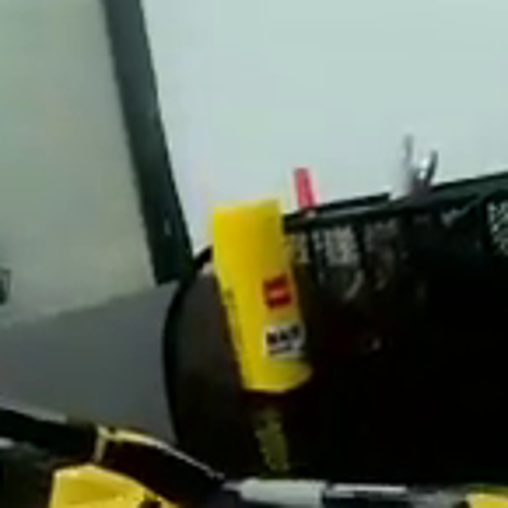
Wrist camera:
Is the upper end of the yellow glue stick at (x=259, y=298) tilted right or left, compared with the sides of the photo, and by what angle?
11 deg left
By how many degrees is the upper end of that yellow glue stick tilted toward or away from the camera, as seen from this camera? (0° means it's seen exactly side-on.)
7 deg toward the camera
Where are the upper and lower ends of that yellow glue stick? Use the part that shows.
(x=241, y=204) and (x=278, y=392)
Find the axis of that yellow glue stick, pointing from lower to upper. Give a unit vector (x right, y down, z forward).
(-0.19, -0.98, -0.06)
